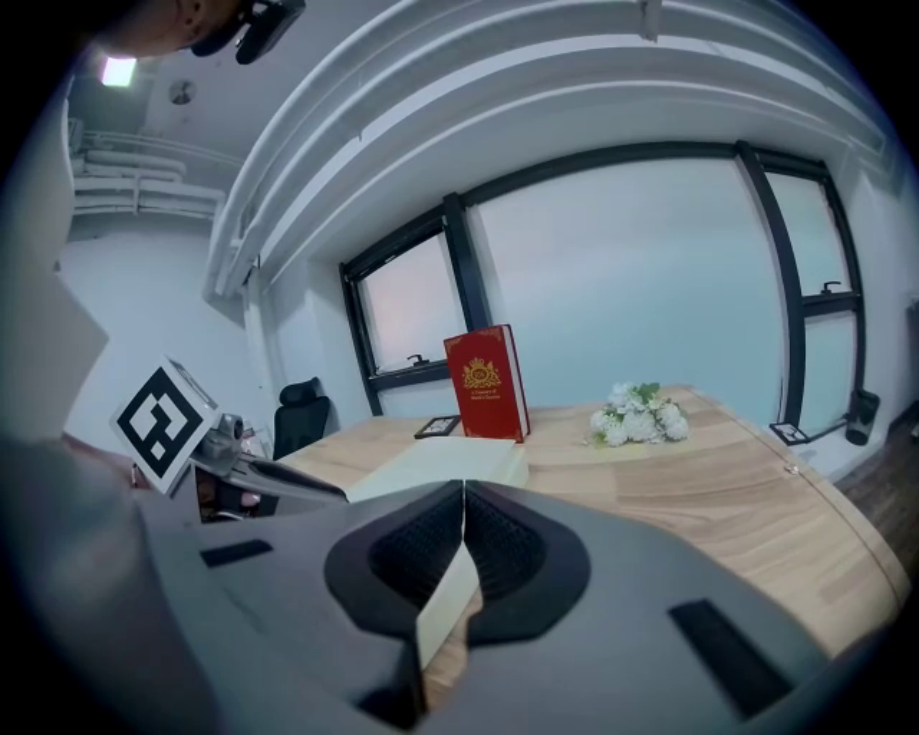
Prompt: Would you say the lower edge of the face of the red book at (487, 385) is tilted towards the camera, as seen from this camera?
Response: No

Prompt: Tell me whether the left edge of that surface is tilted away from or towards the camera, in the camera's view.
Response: Away from the camera

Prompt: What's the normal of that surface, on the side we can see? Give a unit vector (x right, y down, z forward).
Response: (-0.63, 0.19, -0.76)

